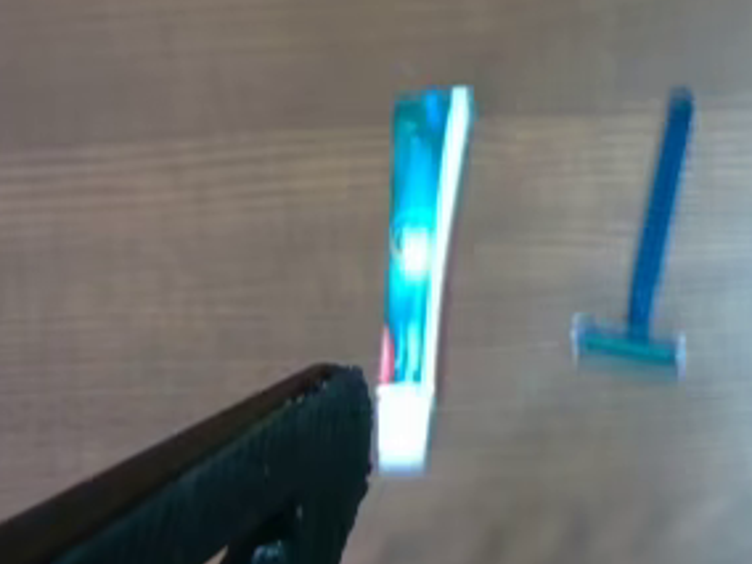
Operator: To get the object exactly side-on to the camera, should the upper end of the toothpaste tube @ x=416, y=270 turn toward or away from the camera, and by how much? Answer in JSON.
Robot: {"turn": "toward", "degrees": 5}
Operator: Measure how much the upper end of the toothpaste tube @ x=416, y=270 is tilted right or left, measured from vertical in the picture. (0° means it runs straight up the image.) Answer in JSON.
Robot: {"direction": "right", "degrees": 5}
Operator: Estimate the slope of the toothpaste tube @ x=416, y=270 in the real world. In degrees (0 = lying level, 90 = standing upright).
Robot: 4 degrees
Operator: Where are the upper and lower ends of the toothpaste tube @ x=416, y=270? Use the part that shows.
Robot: x=433, y=85 and x=400, y=470
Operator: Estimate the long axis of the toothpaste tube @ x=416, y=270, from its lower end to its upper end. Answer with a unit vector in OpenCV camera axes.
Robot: (0.06, -1.00, 0.07)
